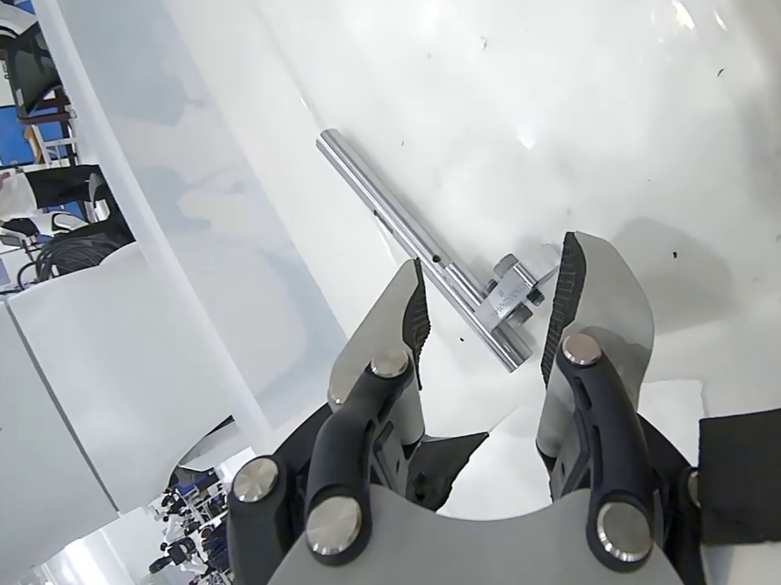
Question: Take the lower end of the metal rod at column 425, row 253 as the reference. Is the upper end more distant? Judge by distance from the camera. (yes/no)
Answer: yes

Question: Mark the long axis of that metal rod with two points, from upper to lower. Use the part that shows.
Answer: column 323, row 131 and column 519, row 365

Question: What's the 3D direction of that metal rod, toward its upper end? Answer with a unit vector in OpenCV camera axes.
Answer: (-0.58, -0.75, 0.32)

